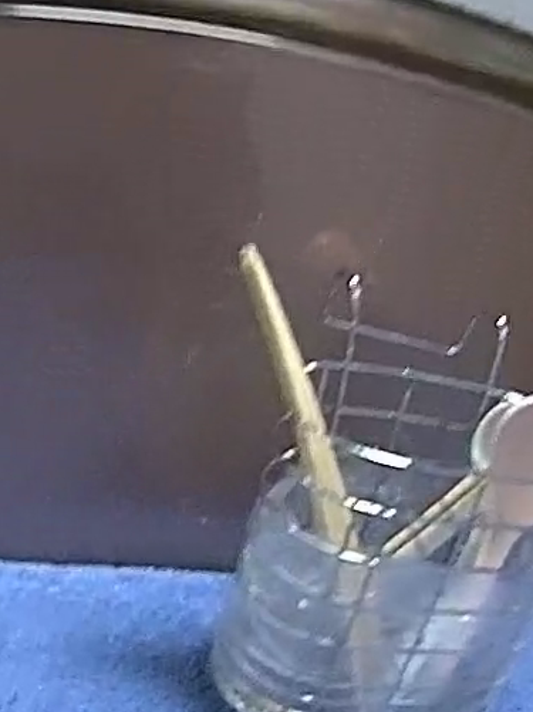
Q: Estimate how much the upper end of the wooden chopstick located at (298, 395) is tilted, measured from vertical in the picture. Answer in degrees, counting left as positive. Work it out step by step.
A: Ends: upper (243, 245); lower (343, 548)
Result: 18
